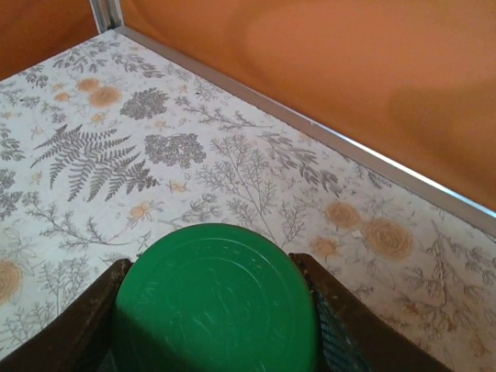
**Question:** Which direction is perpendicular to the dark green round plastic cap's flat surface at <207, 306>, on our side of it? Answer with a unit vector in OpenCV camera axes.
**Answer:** (0.01, -0.52, -0.85)

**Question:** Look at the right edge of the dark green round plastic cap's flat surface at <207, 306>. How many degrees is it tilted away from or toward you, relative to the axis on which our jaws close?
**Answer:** 4° toward me

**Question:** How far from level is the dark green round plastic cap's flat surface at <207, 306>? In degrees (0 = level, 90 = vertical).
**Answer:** 7°

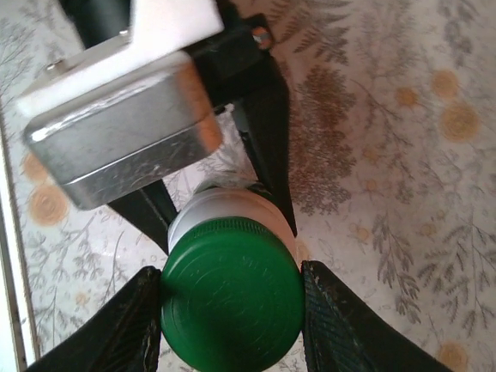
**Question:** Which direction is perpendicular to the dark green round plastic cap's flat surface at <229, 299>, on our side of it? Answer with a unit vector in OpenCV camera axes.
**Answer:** (0.04, 0.14, -0.99)

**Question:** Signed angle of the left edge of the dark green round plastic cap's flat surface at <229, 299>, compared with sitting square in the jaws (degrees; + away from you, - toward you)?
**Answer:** 1

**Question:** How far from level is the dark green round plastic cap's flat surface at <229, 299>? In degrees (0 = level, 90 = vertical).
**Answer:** 9°

